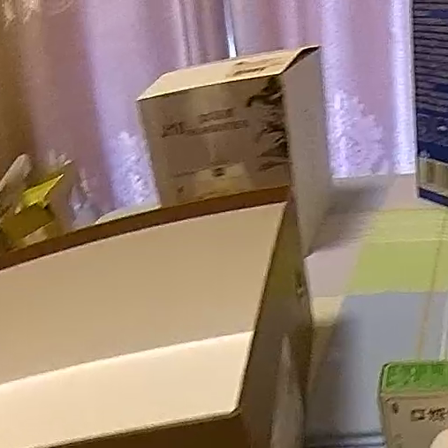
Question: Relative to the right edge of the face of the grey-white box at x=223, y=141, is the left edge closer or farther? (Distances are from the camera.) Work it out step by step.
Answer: Normal (right, down, forward): x=-0.32, y=0.42, z=-0.85
Result: Farther.

